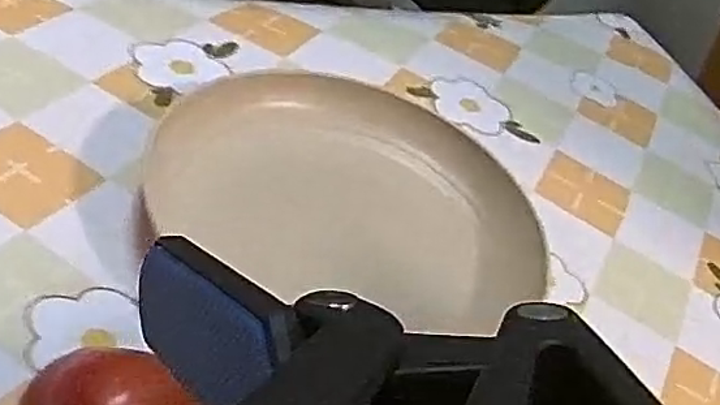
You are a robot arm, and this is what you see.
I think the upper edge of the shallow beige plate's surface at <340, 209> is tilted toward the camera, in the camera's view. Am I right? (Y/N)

N

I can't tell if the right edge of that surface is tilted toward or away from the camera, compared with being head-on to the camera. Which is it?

Away from the camera

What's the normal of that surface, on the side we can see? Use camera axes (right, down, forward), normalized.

(0.36, -0.70, -0.62)

